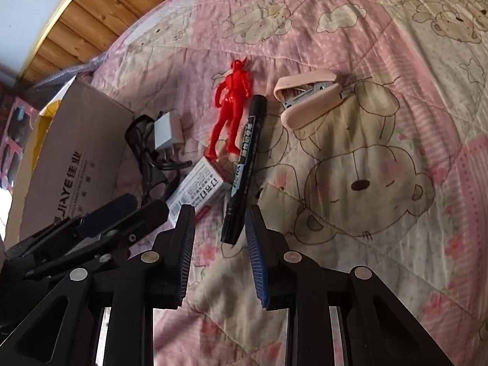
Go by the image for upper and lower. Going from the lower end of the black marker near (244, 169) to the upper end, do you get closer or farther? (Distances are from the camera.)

Farther.

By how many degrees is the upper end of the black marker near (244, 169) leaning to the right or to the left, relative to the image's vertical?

Right by 12°.

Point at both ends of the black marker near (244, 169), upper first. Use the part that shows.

(259, 94) and (227, 243)

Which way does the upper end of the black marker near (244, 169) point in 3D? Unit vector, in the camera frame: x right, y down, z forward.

x=0.20, y=-0.97, z=0.15

